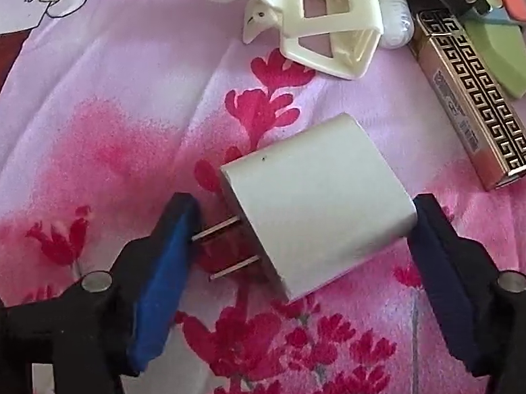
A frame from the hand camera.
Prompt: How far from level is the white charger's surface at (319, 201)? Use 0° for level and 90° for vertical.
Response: 3°.

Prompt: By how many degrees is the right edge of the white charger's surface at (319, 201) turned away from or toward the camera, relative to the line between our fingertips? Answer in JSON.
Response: {"direction": "away", "degrees": 4}

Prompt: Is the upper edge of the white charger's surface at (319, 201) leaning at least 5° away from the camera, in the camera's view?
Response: Yep.

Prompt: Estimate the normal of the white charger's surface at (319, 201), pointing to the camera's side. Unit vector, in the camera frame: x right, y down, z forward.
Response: x=0.01, y=-0.37, z=-0.93

